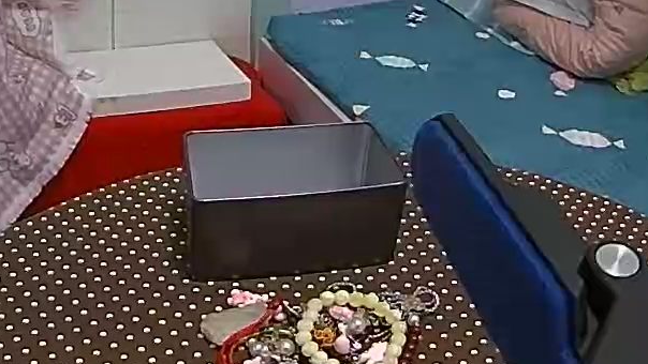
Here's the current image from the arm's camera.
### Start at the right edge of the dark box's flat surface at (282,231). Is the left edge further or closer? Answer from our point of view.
Closer

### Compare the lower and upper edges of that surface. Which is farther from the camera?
The lower edge

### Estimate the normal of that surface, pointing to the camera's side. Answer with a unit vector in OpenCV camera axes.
x=0.24, y=0.54, z=-0.81

